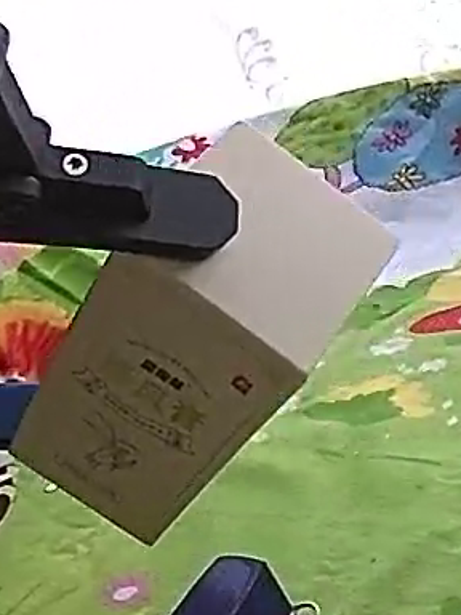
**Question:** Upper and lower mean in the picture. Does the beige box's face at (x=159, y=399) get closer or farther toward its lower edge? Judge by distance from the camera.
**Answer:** Farther

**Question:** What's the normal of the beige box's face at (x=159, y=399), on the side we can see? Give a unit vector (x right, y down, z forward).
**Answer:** (-0.45, 0.51, -0.73)

